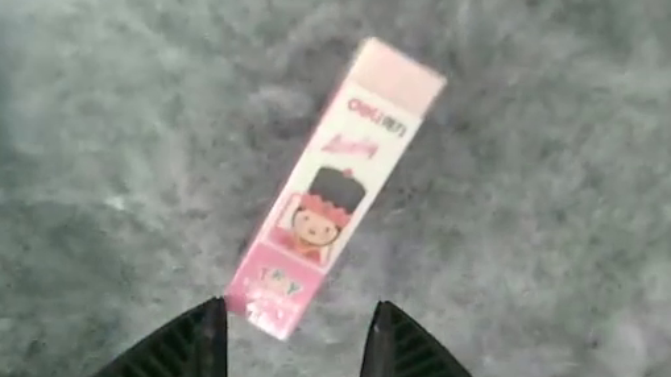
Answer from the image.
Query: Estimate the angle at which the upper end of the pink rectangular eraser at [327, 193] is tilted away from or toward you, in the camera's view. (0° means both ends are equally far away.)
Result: 13 degrees toward me.
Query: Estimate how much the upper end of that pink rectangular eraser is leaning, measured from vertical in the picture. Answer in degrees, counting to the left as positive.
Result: -29
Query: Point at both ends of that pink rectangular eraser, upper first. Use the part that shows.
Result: [405, 55] and [254, 325]
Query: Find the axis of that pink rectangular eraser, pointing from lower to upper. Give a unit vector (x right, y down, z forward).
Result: x=0.48, y=-0.85, z=-0.20
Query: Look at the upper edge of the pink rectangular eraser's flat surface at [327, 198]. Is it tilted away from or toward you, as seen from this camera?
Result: Toward me.
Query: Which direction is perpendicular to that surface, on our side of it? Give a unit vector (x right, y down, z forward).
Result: x=0.01, y=0.23, z=-0.97
